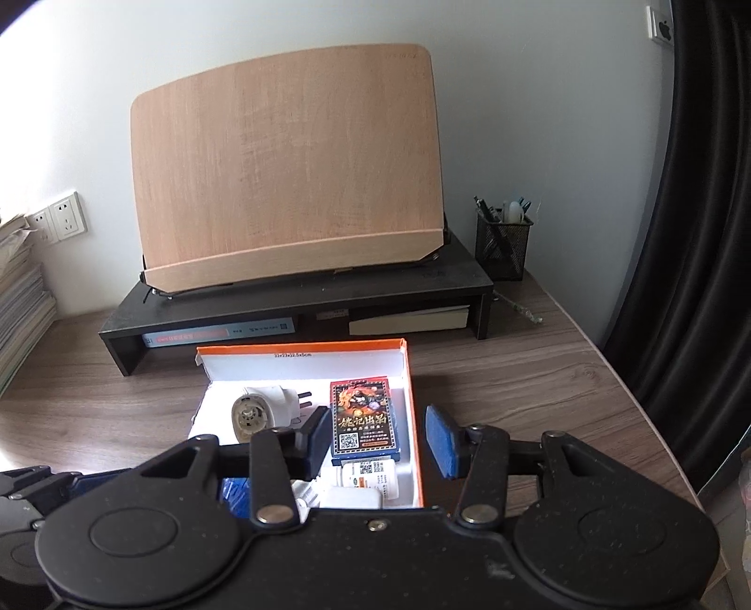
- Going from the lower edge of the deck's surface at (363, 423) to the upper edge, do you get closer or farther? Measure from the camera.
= Farther.
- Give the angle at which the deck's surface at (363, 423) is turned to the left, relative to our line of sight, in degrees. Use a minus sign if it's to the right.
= 6
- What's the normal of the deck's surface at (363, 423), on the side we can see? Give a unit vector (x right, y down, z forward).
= (-0.05, -0.83, -0.56)
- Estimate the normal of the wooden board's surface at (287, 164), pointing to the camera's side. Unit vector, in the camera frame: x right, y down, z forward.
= (0.08, 0.30, -0.95)
